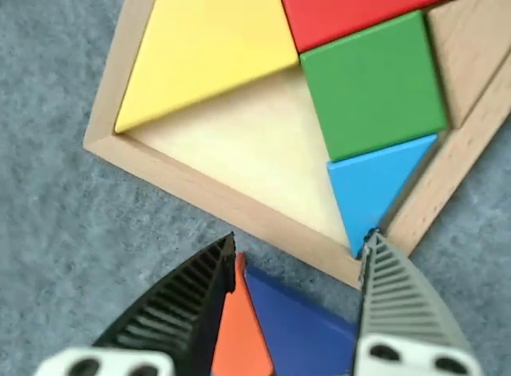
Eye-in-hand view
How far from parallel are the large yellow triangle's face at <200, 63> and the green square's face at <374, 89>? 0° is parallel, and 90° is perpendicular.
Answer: 1 deg
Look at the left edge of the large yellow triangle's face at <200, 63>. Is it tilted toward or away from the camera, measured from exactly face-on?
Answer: away
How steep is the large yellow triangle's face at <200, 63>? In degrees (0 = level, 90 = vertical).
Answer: 2 deg
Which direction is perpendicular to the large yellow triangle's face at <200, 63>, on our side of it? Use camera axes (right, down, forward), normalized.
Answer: x=-0.22, y=0.26, z=-0.94
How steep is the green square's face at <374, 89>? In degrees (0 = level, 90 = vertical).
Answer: 1 deg
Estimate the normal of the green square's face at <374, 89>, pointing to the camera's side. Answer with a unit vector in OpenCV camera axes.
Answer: x=-0.20, y=0.27, z=-0.94
